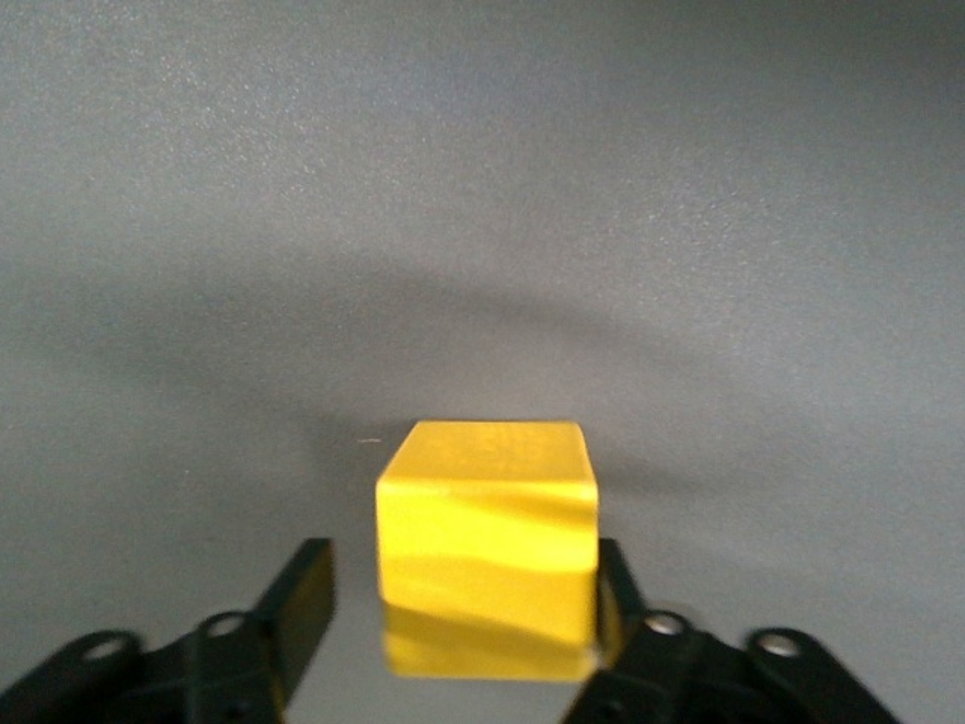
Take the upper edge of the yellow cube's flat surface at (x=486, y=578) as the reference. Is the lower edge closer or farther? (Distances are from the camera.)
farther

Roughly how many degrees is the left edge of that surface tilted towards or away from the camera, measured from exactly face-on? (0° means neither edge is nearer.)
away by 1 degree

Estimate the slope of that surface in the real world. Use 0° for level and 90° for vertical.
3 degrees

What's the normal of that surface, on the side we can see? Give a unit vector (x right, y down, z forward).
(-0.03, 0.09, -1.00)

